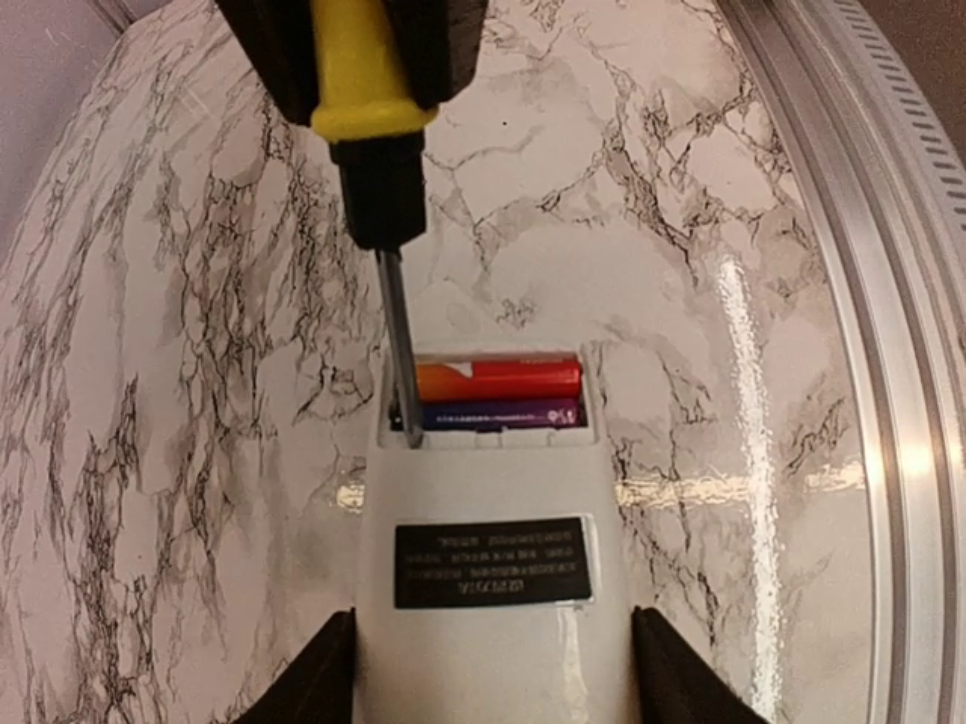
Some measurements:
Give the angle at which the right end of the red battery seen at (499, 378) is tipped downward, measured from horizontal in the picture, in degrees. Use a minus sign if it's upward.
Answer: -3
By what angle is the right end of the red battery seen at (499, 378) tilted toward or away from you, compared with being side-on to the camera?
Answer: Away by 3°.
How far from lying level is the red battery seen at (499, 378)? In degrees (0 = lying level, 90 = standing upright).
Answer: 13°.
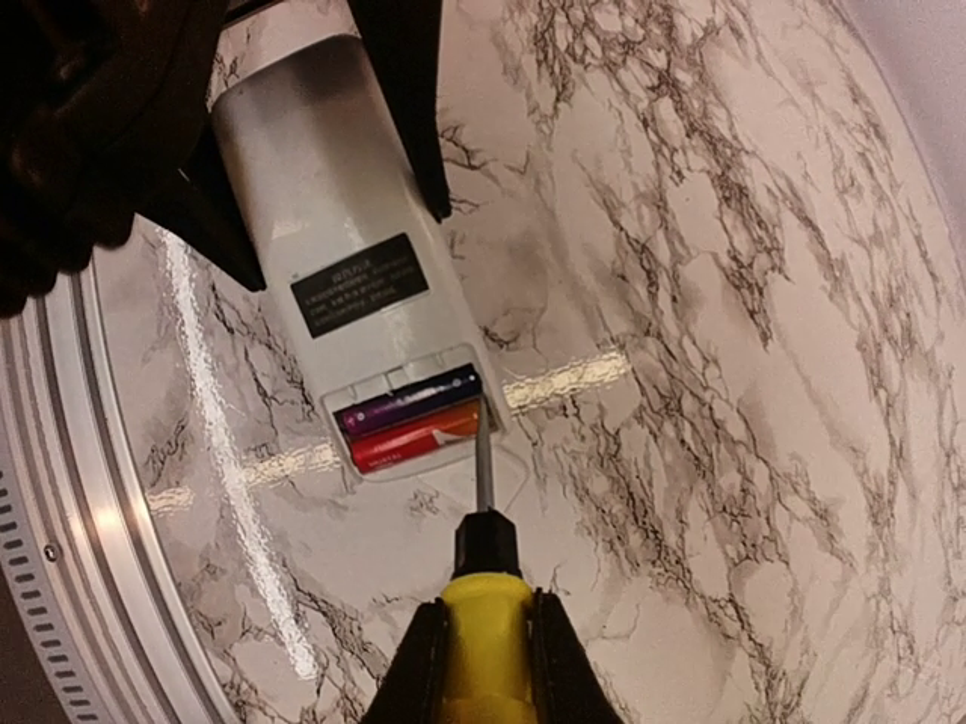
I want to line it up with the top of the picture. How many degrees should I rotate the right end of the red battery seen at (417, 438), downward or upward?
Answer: Turn it down by 19°.
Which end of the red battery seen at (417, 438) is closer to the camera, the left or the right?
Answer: Right.
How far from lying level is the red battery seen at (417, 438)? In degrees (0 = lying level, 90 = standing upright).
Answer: 16°.
